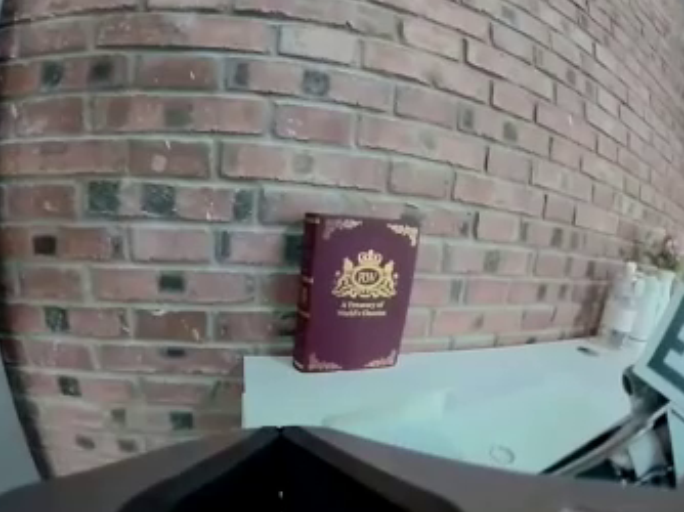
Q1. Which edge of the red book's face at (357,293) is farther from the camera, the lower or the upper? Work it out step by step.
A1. Normal (right, down, forward): (0.39, 0.17, -0.91)
Result: The lower edge.

